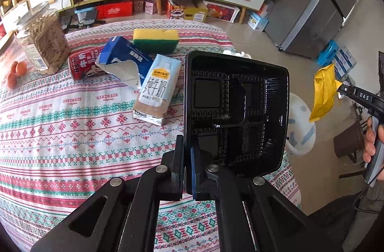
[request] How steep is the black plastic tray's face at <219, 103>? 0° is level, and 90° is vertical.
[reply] 33 deg.
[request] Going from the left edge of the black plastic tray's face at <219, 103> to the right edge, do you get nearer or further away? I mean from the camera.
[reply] Further away.
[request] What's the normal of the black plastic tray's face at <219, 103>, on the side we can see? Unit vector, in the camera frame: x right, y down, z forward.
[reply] [0.28, 0.21, -0.94]
